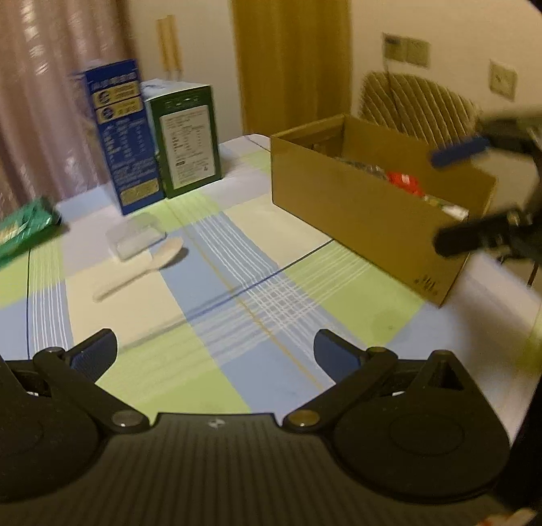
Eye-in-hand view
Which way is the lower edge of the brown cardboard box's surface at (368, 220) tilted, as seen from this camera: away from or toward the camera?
away from the camera
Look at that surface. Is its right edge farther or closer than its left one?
closer
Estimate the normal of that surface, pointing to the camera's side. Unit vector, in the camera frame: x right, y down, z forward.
(-0.74, 0.49, -0.47)
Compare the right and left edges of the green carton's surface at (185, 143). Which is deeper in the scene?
the right edge
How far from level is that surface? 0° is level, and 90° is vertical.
90 degrees
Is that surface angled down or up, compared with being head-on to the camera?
down
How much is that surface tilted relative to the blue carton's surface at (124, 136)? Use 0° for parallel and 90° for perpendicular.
2 degrees
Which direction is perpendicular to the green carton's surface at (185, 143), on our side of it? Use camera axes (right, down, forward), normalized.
(0.62, 0.55, -0.57)
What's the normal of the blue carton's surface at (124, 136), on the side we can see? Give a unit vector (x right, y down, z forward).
(0.65, 0.53, -0.55)
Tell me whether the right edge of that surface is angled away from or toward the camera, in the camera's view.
away from the camera
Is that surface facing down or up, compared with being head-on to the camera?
down
